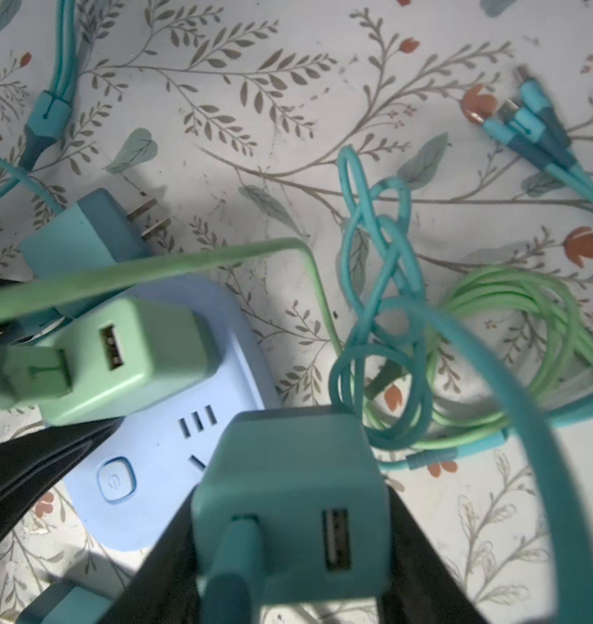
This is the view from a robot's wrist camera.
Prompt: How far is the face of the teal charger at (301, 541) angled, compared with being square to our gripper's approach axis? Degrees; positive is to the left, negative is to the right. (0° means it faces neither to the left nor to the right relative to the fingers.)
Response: 2

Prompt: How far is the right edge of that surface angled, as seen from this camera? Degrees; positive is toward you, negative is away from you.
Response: 1

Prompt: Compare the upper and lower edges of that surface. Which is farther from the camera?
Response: the lower edge

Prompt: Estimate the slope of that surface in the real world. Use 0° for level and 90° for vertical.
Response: 11 degrees

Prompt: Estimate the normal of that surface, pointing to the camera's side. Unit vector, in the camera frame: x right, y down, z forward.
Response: x=-0.03, y=0.11, z=-0.99

